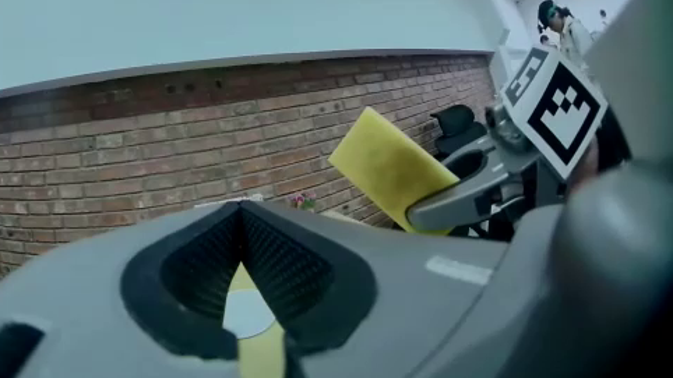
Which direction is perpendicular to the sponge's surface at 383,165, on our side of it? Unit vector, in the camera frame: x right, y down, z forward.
x=-0.14, y=0.21, z=-0.97
